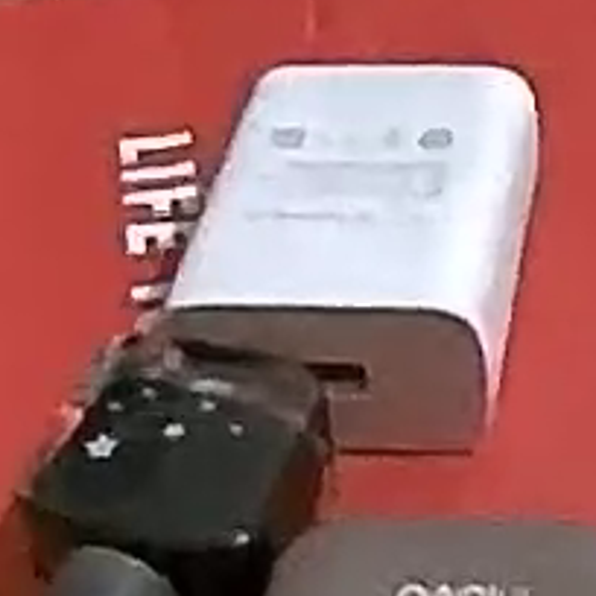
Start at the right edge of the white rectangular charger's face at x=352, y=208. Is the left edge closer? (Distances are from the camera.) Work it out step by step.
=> Normal (right, down, forward): (-0.13, -0.76, -0.63)
Result: no
